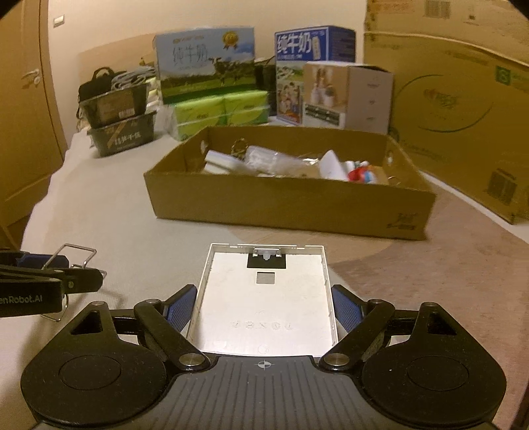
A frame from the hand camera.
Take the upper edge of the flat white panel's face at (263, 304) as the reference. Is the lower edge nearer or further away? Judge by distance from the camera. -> nearer
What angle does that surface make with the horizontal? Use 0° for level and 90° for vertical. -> 4°
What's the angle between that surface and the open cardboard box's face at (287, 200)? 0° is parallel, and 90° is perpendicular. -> 87°
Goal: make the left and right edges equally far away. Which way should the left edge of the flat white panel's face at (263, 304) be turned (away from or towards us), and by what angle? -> turn it 1° towards us
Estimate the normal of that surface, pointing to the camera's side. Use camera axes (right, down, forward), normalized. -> (-0.02, -0.78, -0.63)
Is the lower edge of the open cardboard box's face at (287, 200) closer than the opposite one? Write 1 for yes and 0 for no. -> 0
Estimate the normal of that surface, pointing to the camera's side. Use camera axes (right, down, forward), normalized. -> (-0.17, 0.57, -0.80)
